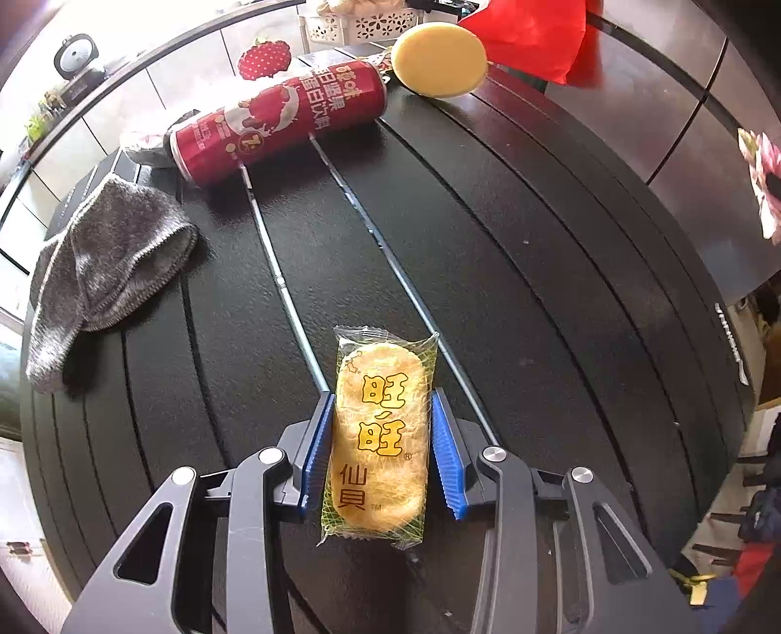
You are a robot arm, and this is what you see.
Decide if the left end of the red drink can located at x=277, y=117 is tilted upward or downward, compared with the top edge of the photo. down
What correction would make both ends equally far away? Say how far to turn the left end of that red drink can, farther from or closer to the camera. turn it 6 degrees farther from the camera
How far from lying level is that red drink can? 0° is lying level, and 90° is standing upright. 1 degree
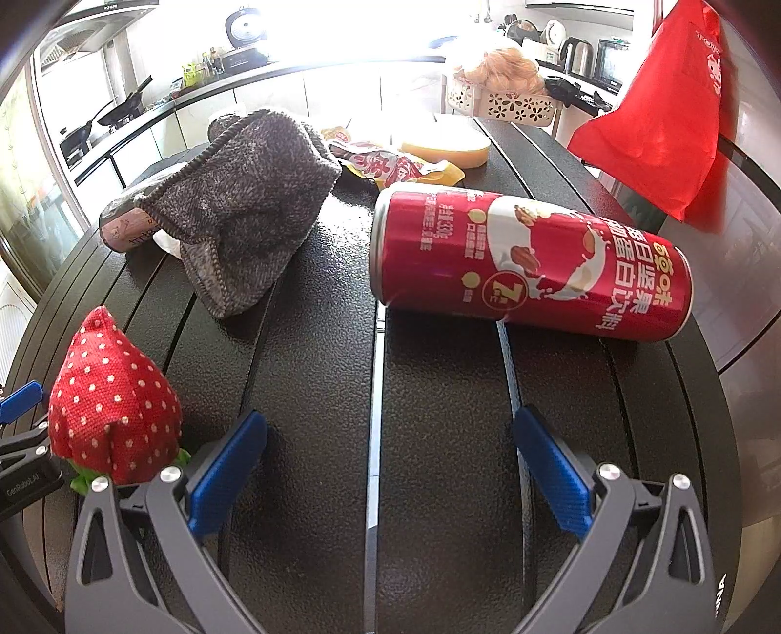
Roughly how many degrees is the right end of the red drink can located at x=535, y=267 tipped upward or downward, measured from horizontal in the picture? 14 degrees down
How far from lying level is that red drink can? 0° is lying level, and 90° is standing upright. 3 degrees
